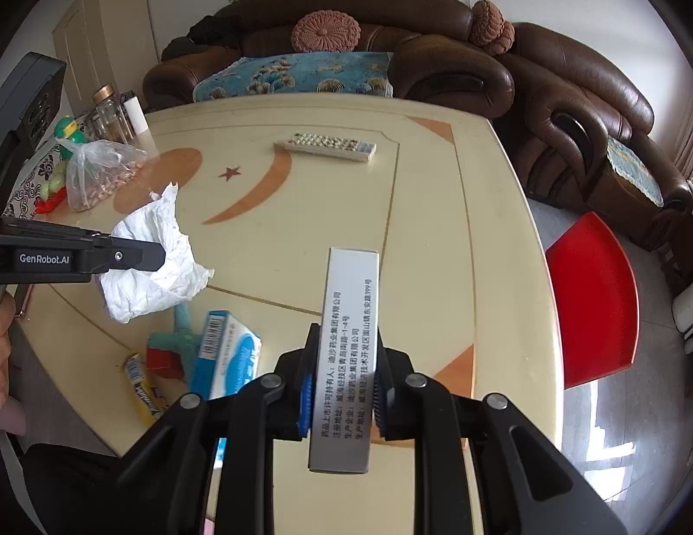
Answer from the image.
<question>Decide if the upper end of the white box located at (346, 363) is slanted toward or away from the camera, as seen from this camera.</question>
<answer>away from the camera</answer>
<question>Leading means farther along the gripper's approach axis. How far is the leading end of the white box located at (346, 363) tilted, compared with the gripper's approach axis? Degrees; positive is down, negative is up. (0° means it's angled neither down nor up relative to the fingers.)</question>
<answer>-47</answer>
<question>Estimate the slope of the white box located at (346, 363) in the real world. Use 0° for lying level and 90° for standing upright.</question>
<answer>7 deg</answer>
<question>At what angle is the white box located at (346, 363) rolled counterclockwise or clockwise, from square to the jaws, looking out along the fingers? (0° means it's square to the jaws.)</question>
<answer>7 deg clockwise</answer>
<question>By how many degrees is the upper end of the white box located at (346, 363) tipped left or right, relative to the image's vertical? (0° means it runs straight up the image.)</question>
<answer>6 deg right</answer>
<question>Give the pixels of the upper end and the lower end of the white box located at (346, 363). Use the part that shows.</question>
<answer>(356, 249) and (334, 474)</answer>
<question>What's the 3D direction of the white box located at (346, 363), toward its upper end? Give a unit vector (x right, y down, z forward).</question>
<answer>(0.09, -0.88, 0.47)</answer>
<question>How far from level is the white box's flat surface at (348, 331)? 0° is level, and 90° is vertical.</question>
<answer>9 deg</answer>
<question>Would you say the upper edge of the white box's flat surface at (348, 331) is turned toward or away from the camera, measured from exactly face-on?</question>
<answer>away from the camera</answer>
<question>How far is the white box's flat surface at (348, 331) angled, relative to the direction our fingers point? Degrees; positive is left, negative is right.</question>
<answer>-4</answer>
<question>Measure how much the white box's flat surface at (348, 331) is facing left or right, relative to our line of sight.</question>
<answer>5 deg right</answer>
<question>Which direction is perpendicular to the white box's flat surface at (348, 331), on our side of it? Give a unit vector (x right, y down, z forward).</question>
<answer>(0.07, -0.44, -0.90)</answer>
